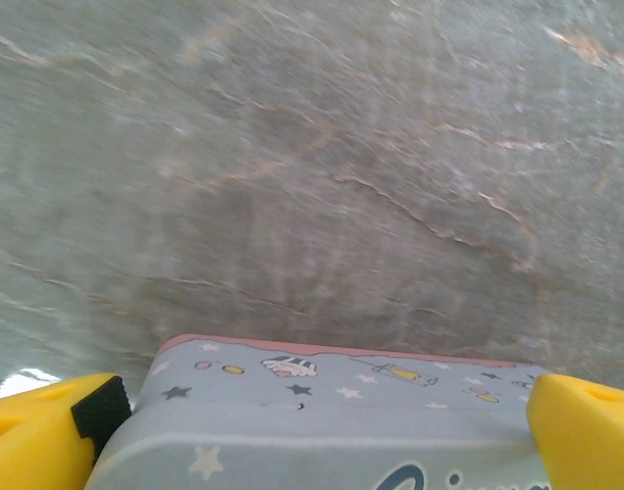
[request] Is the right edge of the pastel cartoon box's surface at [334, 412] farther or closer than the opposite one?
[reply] Farther
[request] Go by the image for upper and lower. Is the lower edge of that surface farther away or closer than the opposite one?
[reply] Closer
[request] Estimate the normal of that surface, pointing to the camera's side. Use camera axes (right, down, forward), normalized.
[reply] x=0.16, y=-0.99, z=0.01
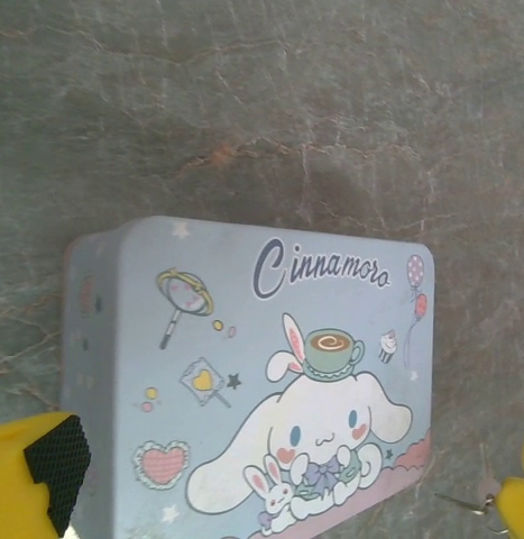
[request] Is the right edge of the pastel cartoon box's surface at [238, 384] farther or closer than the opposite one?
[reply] Farther
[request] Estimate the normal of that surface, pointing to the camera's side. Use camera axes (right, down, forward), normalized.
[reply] x=0.60, y=0.01, z=-0.80
